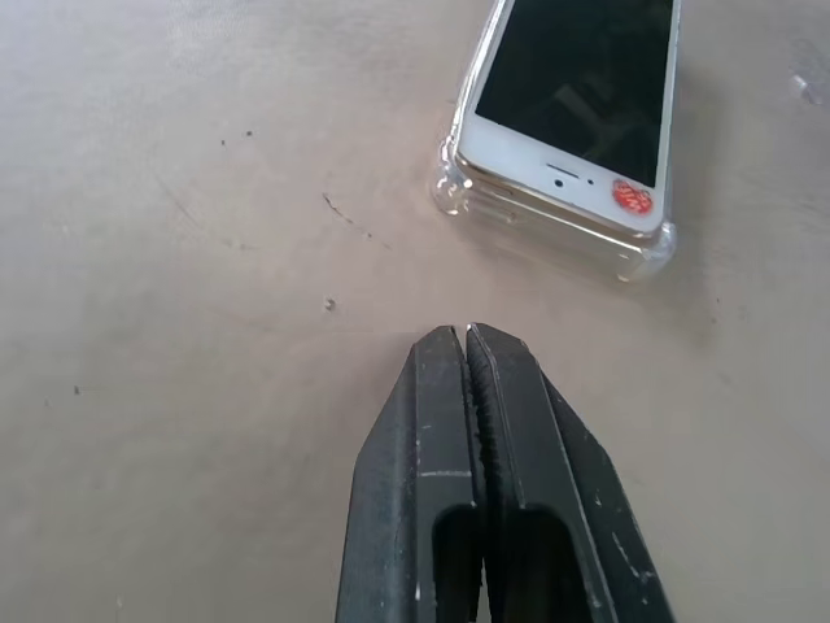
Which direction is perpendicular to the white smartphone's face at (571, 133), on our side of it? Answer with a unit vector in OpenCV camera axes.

x=0.19, y=-0.37, z=-0.91

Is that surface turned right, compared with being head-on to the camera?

Yes.

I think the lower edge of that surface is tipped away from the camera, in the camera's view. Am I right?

No.

